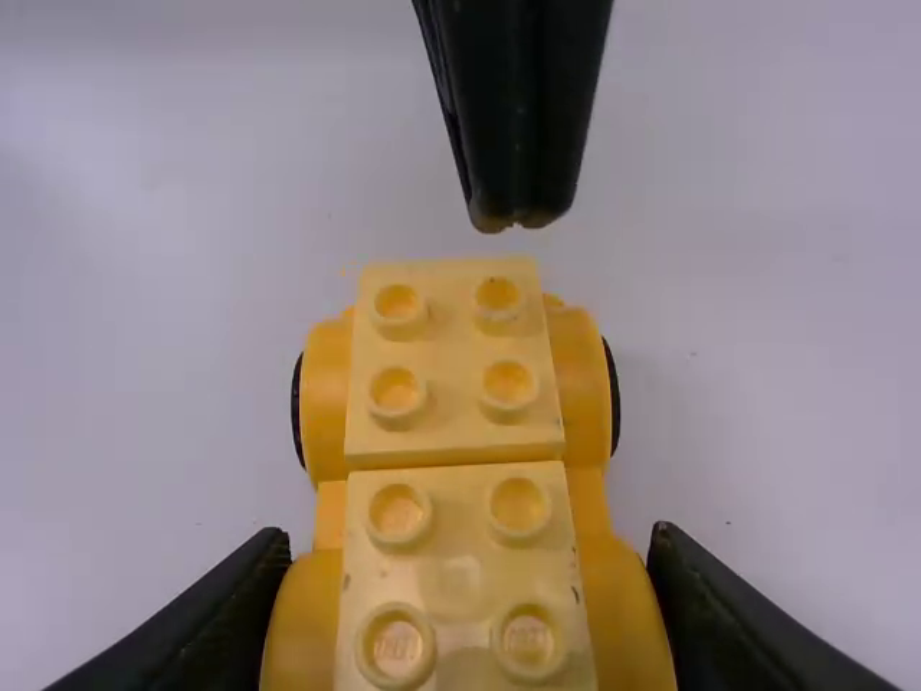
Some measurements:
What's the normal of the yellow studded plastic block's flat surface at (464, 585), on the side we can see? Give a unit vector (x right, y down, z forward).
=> (-0.03, -0.54, -0.84)
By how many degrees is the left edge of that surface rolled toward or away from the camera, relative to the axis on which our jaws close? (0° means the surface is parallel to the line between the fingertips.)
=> 1 degree away
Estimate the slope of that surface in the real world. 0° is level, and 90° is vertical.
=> 3 degrees
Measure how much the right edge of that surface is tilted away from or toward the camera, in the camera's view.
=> 2 degrees toward
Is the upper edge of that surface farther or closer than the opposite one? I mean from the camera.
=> Farther
